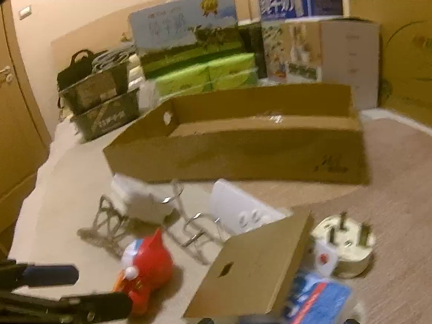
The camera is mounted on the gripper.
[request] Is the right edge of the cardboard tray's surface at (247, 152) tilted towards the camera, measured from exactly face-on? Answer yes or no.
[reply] Yes
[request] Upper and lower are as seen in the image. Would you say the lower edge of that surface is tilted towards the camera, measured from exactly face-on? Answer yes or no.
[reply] No
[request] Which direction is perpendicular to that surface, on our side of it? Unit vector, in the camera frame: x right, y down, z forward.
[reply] x=-0.33, y=0.51, z=-0.79
